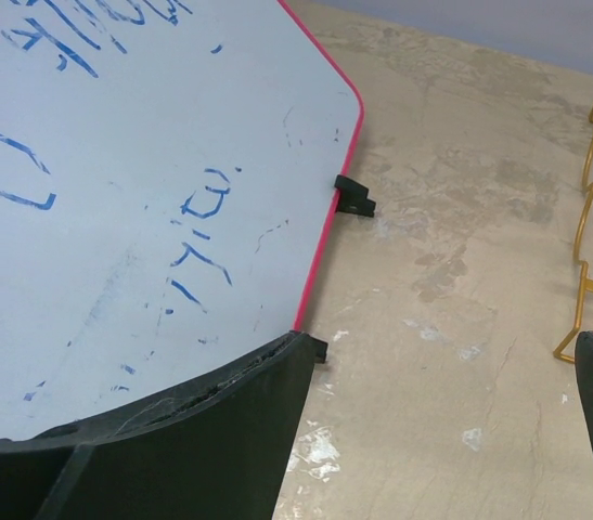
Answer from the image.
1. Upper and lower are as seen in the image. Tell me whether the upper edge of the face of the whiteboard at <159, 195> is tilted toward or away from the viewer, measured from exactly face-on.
Away from the viewer.
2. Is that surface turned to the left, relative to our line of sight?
No.
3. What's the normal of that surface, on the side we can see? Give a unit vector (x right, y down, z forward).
x=0.67, y=-0.19, z=-0.72
